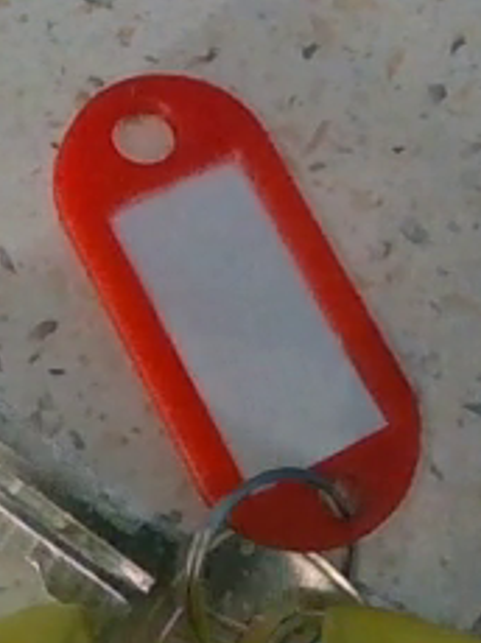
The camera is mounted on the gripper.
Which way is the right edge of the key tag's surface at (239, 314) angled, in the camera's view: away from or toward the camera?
away
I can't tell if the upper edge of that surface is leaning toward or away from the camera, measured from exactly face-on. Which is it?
away
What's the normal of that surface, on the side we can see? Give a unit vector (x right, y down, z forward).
[0.17, -0.23, -0.96]
